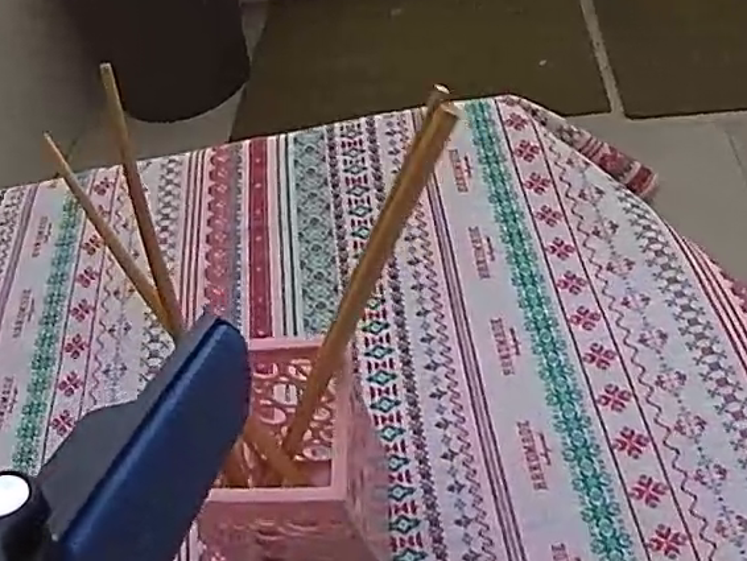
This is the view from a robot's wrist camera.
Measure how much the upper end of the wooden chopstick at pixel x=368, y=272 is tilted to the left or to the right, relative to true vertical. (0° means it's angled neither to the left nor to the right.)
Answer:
To the right by 34°
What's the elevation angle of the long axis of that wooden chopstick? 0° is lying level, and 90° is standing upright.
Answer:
55°
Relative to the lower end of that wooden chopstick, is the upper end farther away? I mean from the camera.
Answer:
No
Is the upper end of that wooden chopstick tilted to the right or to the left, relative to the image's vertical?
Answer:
To the right
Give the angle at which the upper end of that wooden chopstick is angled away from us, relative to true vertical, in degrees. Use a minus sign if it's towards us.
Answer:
6
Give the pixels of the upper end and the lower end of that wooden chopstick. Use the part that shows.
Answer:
x=453, y=92 and x=287, y=452
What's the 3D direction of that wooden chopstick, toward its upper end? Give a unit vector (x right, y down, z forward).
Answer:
(0.36, -0.77, -0.53)
